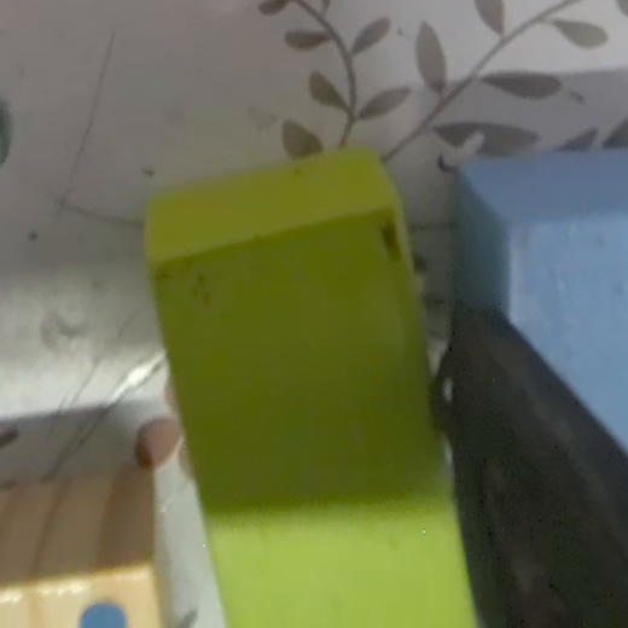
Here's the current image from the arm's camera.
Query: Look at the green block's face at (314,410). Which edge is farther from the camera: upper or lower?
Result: lower
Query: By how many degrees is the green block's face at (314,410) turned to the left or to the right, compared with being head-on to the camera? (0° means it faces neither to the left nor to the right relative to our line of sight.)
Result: 12° right
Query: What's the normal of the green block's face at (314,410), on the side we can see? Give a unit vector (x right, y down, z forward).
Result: [0.17, 0.57, -0.81]
